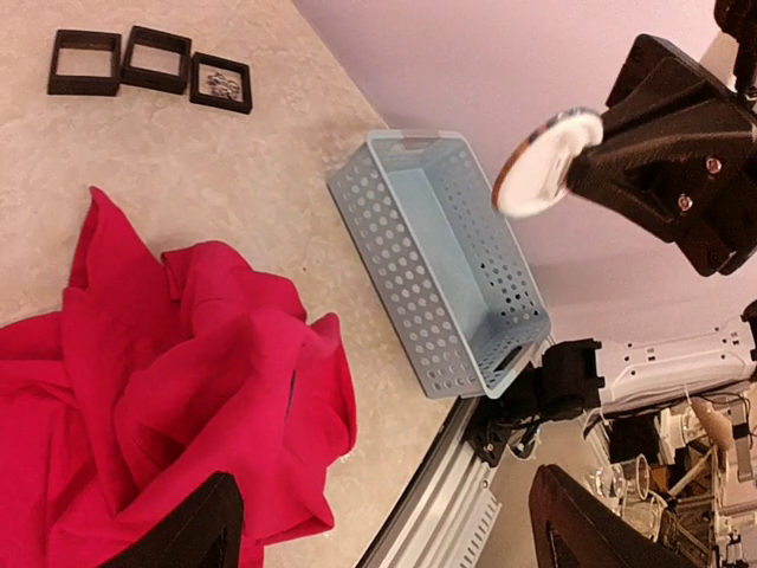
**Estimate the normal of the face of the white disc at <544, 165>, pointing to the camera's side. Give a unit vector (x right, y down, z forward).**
x=0.42, y=0.72, z=-0.55

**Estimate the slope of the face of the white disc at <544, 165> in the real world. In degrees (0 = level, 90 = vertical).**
65 degrees

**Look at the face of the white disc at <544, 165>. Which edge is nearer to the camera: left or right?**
left

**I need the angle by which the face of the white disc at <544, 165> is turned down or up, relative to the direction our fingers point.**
down by 28 degrees

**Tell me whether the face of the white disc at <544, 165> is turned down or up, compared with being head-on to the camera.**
down

